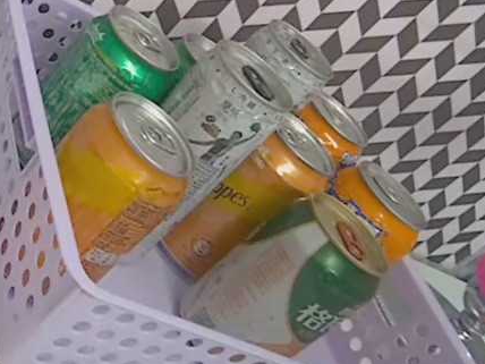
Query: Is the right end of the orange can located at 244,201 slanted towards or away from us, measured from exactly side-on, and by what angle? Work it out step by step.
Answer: Ends: right 318,137; left 173,264
Axis, left to right (right, down, forward): x=0.65, y=-0.60, z=-0.46
Result: 28° towards us
